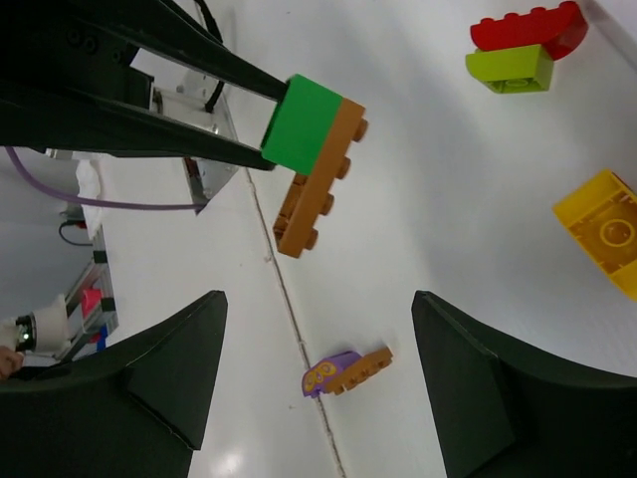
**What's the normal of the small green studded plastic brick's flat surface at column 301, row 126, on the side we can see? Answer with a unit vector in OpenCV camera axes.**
(0.19, 0.29, -0.94)

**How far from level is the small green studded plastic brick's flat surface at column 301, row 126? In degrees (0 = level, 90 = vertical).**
57°

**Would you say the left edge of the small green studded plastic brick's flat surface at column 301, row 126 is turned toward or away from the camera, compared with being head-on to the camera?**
Toward the camera

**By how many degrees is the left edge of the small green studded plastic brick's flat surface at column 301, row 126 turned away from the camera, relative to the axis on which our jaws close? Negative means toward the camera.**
-11

